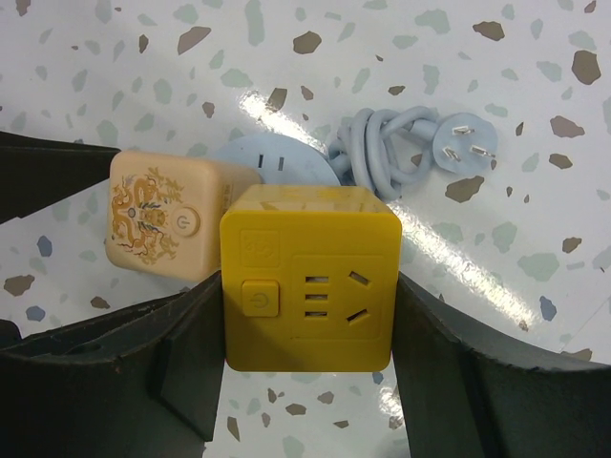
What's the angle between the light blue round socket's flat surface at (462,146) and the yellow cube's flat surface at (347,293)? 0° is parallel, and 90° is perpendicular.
10°

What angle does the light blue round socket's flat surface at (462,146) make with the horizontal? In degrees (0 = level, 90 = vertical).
18°

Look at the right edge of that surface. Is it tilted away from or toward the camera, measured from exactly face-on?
away

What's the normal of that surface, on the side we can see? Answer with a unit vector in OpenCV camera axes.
x=0.16, y=0.10, z=-0.98

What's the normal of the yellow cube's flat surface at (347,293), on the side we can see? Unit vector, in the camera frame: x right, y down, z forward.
x=0.02, y=0.21, z=-0.98

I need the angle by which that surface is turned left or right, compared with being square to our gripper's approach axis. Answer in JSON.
{"direction": "right", "degrees": 3}

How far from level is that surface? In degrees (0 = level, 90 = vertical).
14°

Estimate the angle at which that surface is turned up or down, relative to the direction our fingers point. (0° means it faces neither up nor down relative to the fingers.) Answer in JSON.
{"direction": "up", "degrees": 37}

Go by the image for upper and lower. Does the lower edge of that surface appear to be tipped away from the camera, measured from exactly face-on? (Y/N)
Y

